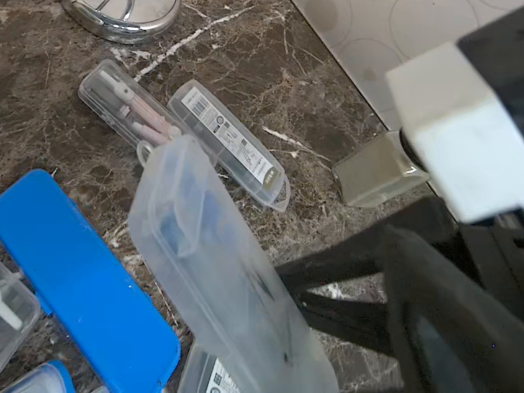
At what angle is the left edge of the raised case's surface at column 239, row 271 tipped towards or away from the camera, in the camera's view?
63 degrees towards
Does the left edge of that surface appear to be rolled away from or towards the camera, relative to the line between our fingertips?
towards
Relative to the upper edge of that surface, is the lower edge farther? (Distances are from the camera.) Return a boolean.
false
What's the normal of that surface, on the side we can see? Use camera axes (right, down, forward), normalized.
[0.88, -0.32, -0.36]
